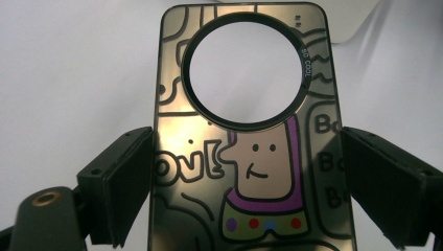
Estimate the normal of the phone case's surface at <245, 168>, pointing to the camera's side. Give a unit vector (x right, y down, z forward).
x=-0.02, y=-0.22, z=-0.98
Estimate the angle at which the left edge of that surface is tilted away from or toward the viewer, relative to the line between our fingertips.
Away from the viewer by 1 degree.
